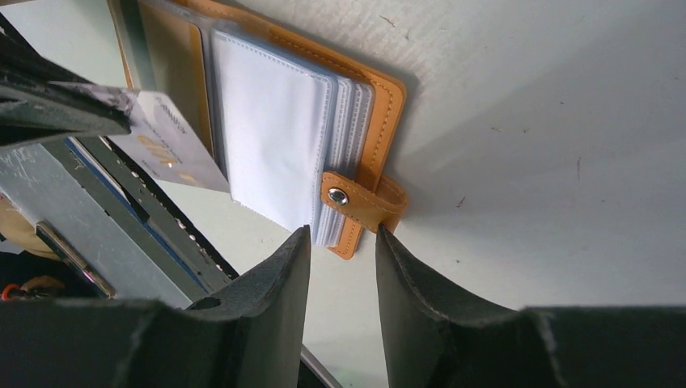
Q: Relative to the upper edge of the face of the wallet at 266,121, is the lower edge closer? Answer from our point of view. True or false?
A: false
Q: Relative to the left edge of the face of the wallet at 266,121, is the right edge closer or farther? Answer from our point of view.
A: closer
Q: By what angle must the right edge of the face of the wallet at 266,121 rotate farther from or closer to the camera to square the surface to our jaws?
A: turn it farther from the camera by 32 deg
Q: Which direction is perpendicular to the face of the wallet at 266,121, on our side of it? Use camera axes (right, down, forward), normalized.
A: [-0.53, 0.53, -0.67]
